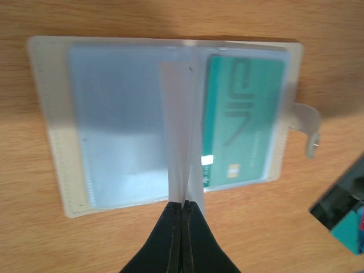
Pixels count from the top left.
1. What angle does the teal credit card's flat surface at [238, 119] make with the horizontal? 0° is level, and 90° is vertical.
5°
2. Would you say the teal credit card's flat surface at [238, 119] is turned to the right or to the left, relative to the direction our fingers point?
right
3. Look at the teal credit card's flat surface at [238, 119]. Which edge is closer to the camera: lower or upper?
upper
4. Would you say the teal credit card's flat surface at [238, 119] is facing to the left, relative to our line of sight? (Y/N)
N
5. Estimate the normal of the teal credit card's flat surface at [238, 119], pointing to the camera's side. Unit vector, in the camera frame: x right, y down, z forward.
[0.37, 0.32, -0.87]
